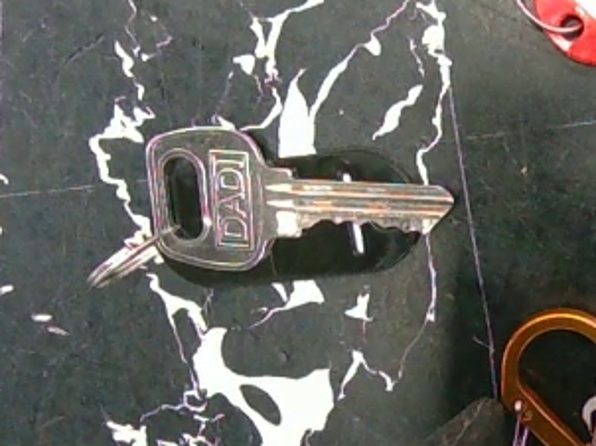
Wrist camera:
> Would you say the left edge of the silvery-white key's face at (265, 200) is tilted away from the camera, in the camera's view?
yes
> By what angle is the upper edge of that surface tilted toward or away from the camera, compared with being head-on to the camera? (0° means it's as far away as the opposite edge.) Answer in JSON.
{"direction": "toward", "degrees": 7}
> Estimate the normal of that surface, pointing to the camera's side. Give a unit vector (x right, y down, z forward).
[-0.37, 0.14, -0.92]
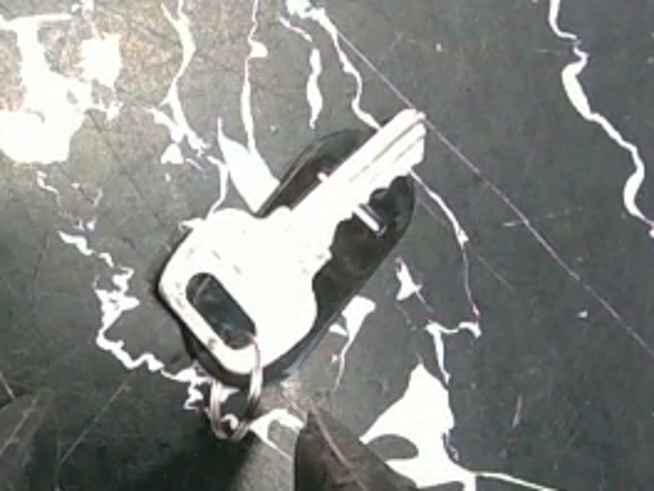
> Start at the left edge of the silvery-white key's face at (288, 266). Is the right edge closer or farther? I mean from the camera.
farther
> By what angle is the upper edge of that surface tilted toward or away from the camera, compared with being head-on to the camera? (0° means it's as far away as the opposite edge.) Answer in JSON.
{"direction": "toward", "degrees": 1}
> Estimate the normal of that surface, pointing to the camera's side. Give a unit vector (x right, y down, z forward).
[0.34, 0.00, -0.94]
